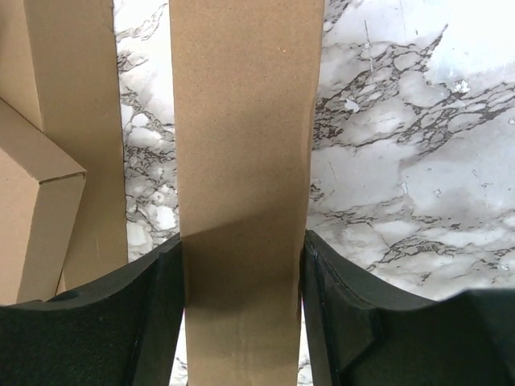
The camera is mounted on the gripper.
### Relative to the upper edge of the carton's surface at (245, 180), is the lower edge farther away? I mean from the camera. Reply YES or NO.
YES

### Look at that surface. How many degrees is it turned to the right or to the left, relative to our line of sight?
left by 7 degrees

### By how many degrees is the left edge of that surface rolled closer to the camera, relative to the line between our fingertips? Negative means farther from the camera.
-5

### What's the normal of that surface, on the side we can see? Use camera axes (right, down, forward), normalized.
(-0.08, 0.23, -0.97)

